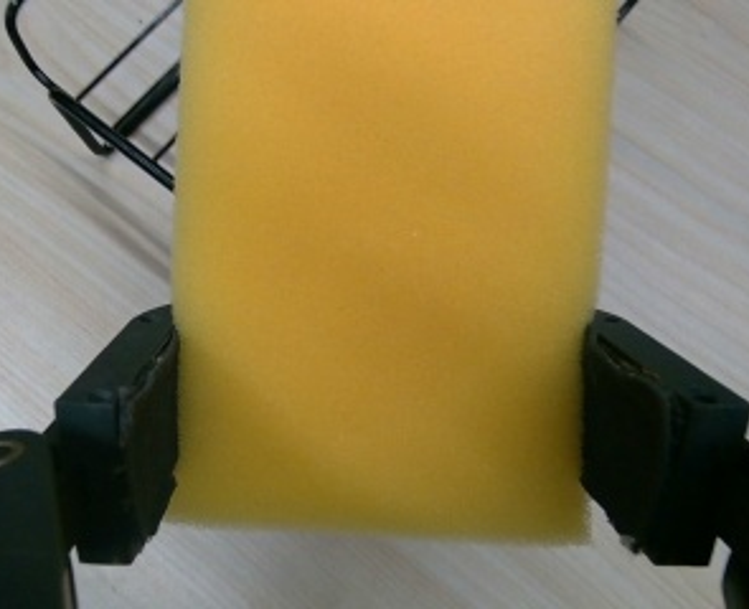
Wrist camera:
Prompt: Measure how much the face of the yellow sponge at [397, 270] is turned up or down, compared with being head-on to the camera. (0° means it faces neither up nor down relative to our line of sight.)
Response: 0 deg

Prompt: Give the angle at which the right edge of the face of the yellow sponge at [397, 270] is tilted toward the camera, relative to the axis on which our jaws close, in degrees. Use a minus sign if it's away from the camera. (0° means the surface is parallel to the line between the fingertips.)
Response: 3

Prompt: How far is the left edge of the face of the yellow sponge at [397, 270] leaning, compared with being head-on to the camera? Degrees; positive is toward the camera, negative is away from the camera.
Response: 5

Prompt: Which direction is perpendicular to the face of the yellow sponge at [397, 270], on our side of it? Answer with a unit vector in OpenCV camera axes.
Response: x=0.04, y=0.06, z=-1.00

